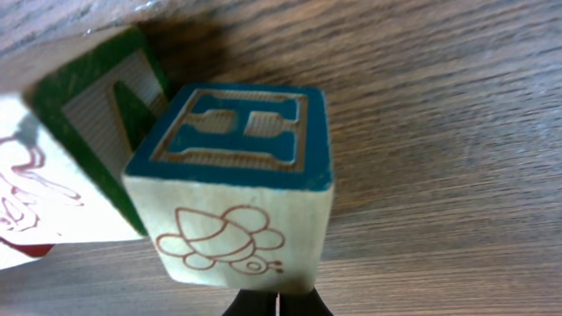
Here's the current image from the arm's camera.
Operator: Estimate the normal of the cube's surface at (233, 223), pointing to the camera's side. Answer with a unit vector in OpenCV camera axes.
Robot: x=-0.07, y=0.64, z=-0.76
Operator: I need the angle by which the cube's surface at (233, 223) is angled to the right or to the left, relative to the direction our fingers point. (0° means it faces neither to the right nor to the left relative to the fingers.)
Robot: to the left by 4 deg
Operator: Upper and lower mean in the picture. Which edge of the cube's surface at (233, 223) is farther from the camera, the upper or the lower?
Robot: the lower edge
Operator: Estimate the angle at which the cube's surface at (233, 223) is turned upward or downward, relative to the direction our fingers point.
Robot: downward by 16 deg
